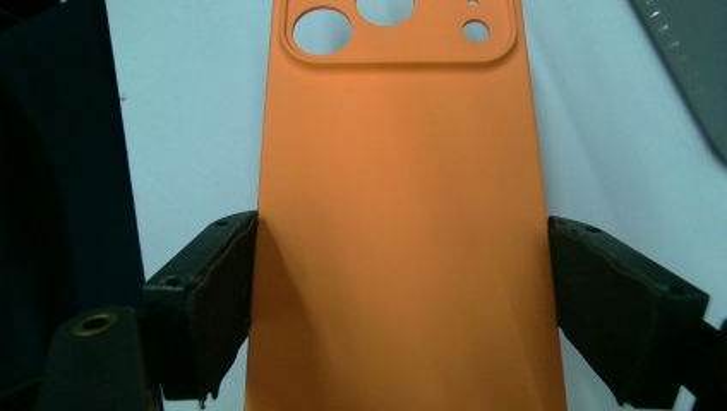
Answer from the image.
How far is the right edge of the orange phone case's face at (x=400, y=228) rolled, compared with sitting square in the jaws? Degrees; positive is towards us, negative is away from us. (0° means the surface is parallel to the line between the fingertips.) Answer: 1
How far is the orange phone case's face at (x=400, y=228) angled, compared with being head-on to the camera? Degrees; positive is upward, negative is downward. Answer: 7
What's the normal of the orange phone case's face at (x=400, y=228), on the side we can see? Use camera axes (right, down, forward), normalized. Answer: x=-0.01, y=-0.17, z=-0.98
